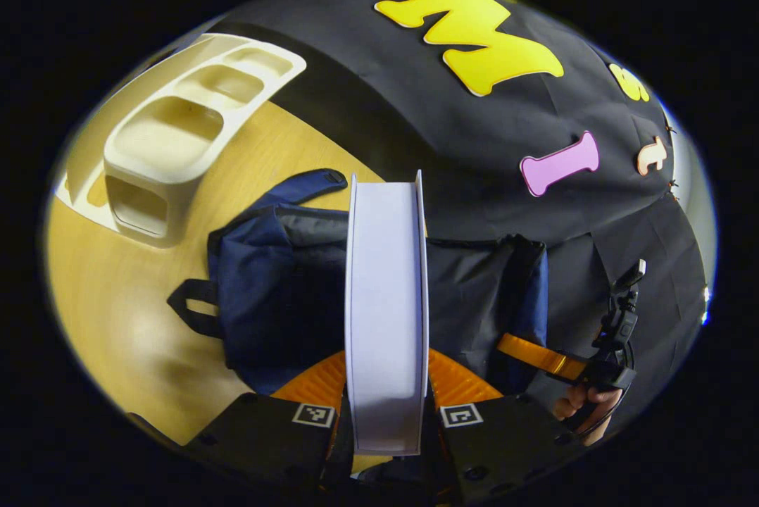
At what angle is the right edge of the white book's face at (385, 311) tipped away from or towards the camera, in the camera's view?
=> 1° towards
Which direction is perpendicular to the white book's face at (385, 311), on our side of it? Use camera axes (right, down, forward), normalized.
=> (-0.04, -0.27, -0.96)
